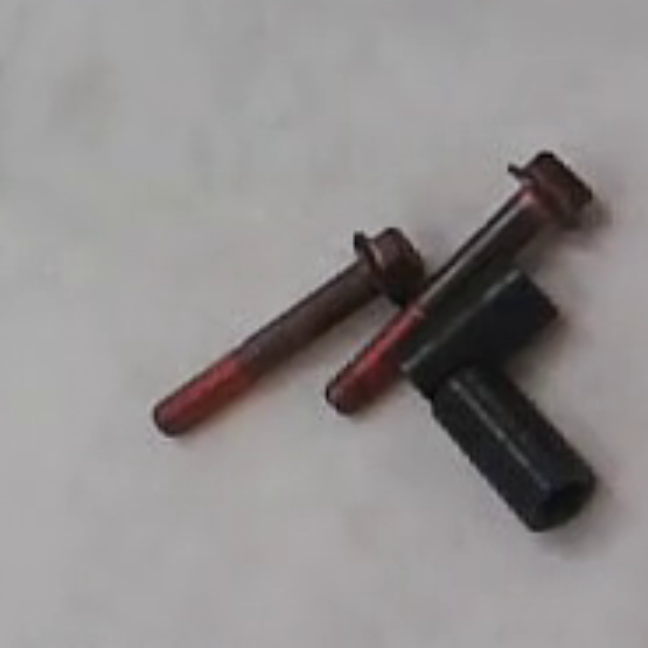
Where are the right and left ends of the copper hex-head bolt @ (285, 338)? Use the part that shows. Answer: (413, 246) and (158, 429)
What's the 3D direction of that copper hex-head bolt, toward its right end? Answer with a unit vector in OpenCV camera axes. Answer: (0.79, -0.57, -0.23)
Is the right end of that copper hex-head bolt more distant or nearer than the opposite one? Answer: nearer
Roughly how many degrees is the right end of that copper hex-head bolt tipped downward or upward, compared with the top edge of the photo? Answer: up by 36°
